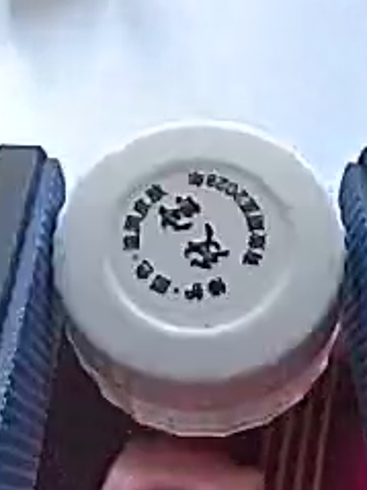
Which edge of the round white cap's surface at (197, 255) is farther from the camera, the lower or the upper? the upper edge
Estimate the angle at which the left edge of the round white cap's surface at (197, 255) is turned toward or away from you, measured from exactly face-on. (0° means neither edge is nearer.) 5 degrees away from me
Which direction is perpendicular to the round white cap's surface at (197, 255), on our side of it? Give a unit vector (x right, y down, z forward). [-0.09, -0.30, -0.95]
